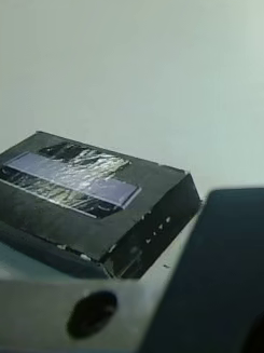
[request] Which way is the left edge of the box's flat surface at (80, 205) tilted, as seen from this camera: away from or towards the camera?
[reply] away
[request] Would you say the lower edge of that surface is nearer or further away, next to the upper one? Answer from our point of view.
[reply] nearer
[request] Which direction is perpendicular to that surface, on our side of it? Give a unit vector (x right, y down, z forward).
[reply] [-0.34, -0.73, -0.60]
